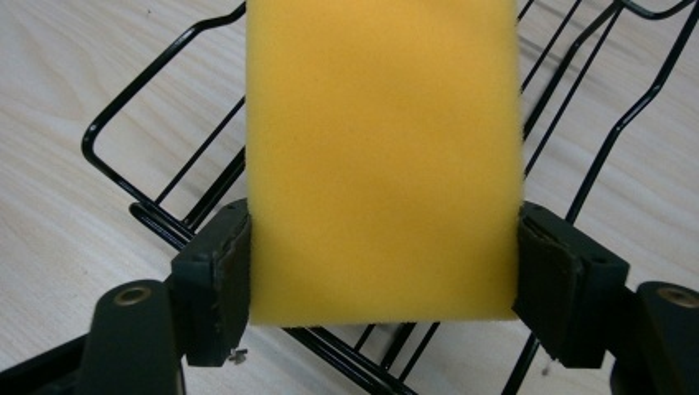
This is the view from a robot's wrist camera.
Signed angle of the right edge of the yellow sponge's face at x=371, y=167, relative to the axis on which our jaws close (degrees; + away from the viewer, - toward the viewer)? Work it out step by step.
Normal (right, down, forward): x=-0.01, y=0.02, z=-1.00
Line between the fingertips: x=1.00, y=0.01, z=0.01
Result: -1
